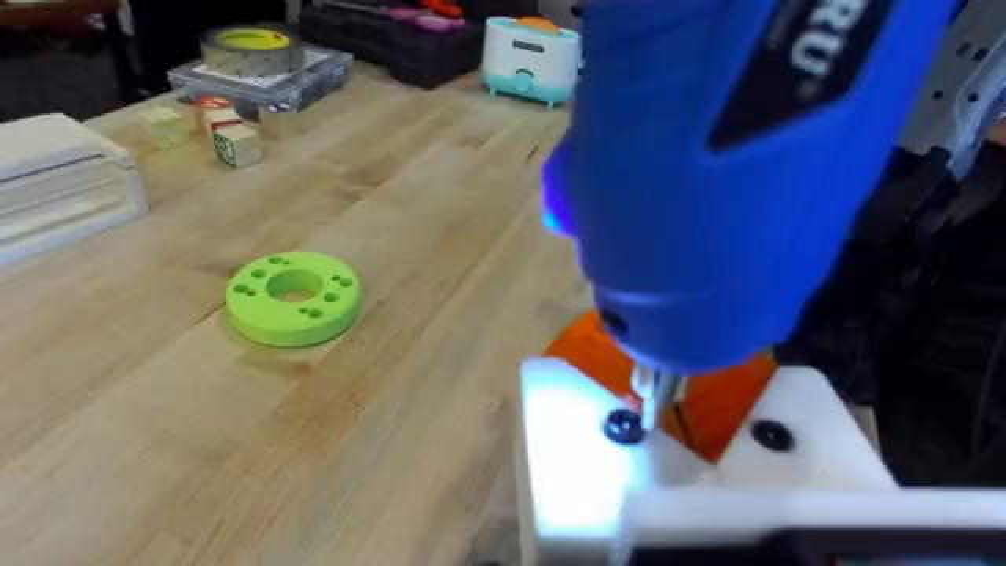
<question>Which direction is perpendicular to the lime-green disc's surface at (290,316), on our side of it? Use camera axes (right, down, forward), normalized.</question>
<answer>[0.14, -0.78, -0.60]</answer>
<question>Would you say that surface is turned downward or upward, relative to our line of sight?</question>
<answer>up</answer>
